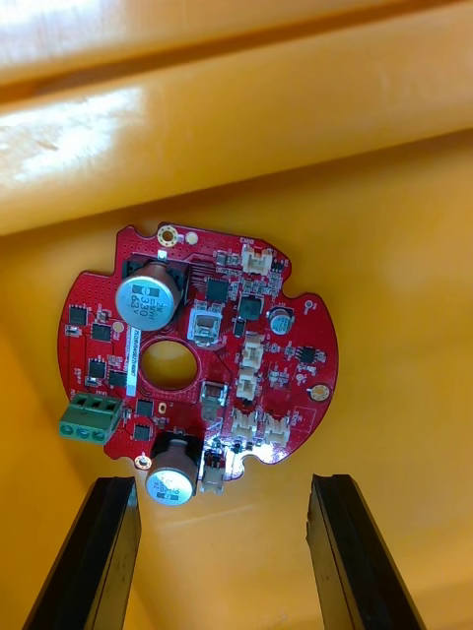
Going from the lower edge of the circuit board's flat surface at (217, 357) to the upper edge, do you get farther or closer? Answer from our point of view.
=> Closer
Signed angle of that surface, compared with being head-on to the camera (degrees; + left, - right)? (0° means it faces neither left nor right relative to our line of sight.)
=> 7
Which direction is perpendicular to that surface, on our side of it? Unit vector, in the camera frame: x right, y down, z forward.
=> (-0.06, 0.37, -0.93)
